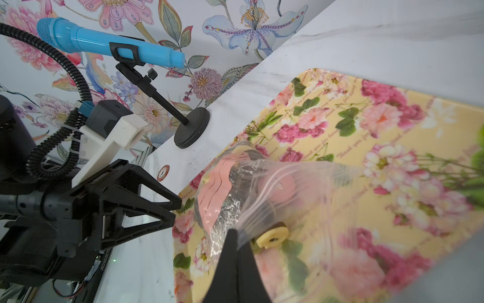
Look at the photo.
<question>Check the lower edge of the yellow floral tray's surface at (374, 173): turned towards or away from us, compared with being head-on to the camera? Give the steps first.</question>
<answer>Normal (right, down, forward): x=-0.58, y=-0.52, z=-0.62
Result: Towards us</answer>
